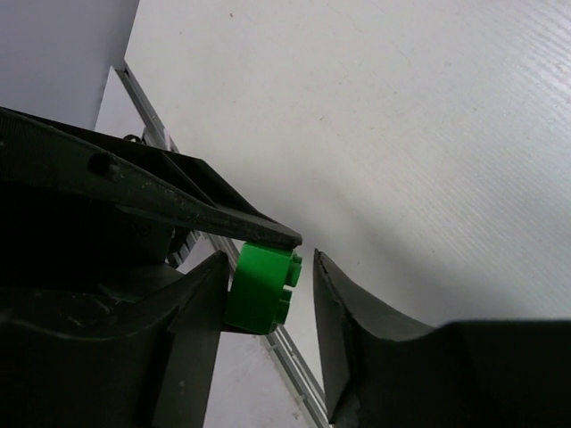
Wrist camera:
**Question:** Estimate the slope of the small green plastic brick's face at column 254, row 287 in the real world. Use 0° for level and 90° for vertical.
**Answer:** 42°.

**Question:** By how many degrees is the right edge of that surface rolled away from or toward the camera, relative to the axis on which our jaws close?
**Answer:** Toward the camera by 2°.

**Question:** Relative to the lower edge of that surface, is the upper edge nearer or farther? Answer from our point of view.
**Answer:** Nearer.

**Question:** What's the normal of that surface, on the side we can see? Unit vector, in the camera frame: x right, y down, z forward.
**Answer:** x=-0.03, y=0.08, z=-1.00

